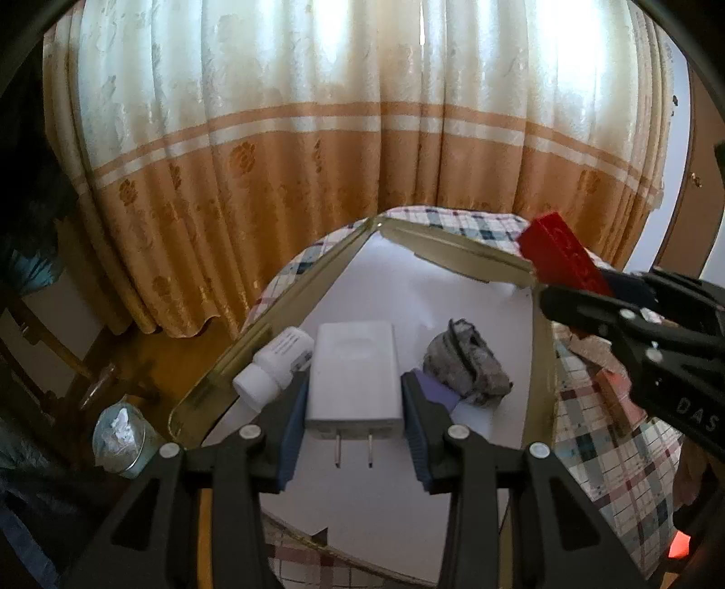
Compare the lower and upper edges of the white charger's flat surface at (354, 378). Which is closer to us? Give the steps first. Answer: Normal (right, down, forward): [0.01, -0.75, -0.66]
Result: lower
